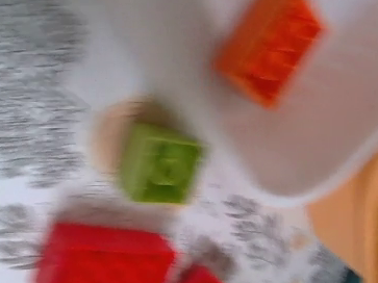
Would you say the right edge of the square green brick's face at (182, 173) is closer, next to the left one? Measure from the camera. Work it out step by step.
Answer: Normal (right, down, forward): [0.51, 0.38, -0.78]
Result: no
